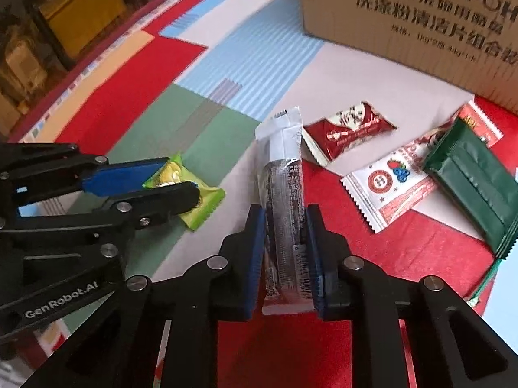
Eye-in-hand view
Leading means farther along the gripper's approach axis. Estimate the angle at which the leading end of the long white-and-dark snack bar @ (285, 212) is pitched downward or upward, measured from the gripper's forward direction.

45° up

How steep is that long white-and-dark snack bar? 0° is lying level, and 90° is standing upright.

3°

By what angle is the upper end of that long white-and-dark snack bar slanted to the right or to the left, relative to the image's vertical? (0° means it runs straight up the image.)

3° left

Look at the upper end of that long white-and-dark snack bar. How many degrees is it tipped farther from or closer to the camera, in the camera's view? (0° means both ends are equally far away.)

18° farther

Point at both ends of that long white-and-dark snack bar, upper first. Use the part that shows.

(279, 109) and (290, 314)

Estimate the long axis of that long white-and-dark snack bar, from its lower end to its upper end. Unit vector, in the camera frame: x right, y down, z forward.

x=-0.01, y=-0.94, z=0.33

